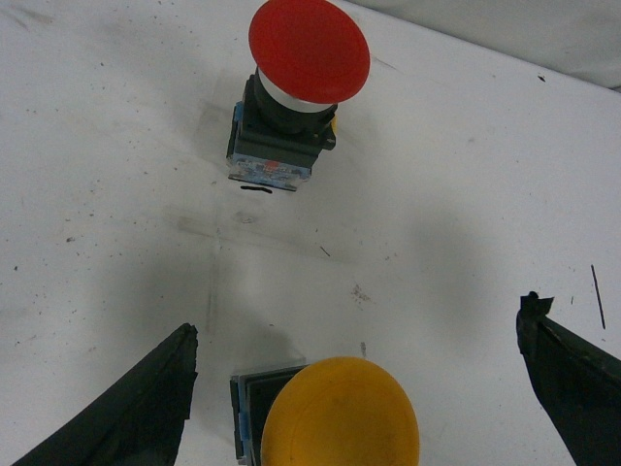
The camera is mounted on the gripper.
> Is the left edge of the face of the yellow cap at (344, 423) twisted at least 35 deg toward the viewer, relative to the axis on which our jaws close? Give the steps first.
Normal (right, down, forward): [0.25, -0.33, -0.91]
Line between the fingertips: [1.00, 0.02, 0.00]
Result: no
